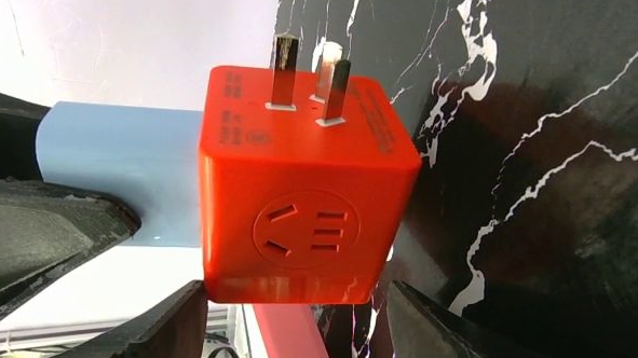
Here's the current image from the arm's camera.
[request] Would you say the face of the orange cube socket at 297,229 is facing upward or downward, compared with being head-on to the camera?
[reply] Downward.
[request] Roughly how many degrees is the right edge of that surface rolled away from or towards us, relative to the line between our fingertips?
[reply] Away from us by 5 degrees.
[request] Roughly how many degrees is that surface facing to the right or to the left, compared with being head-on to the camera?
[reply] To the right by 7 degrees.
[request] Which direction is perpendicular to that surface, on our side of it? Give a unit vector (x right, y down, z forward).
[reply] x=0.13, y=0.56, z=-0.82
